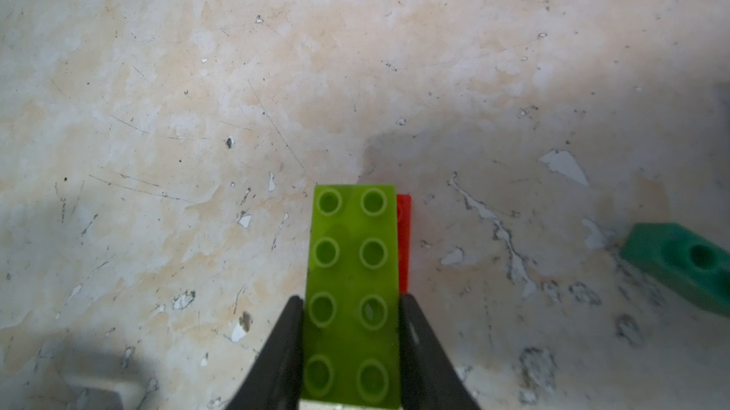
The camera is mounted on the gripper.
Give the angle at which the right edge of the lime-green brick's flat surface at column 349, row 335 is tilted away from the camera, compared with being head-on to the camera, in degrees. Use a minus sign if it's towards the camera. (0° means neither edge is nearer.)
-3

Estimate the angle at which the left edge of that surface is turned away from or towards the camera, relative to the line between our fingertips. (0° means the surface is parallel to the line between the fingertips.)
Away from the camera by 4 degrees.

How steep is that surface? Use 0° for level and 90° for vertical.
10 degrees.

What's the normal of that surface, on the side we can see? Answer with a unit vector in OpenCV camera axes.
(0.00, -0.13, -0.99)

